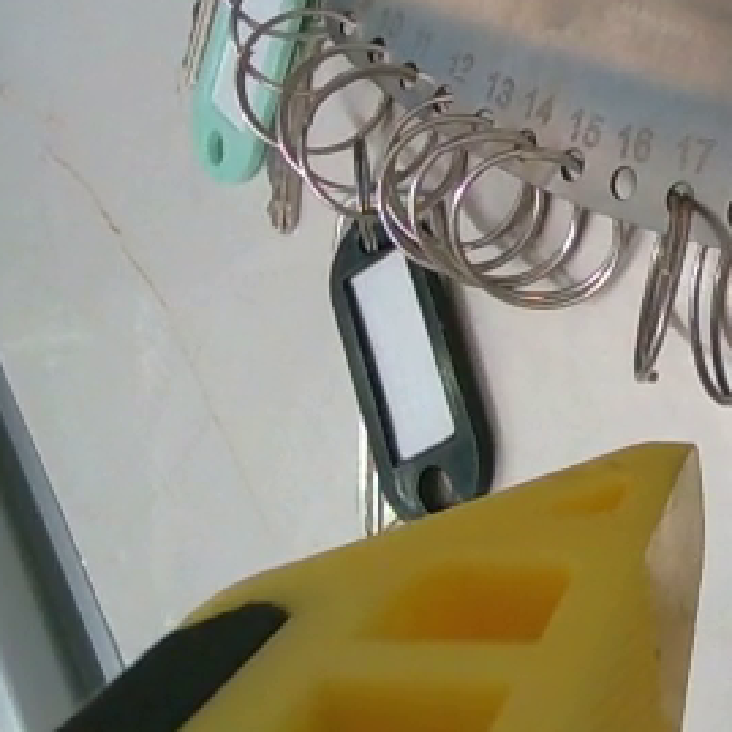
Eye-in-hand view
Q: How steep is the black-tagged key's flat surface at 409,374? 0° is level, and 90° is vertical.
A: 2°
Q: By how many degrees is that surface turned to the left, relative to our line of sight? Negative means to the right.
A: 52
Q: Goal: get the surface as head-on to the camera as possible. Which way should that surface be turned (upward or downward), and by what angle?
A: turn it upward by 6°
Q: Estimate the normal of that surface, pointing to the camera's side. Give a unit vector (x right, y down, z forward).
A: (-0.81, 0.05, -0.58)
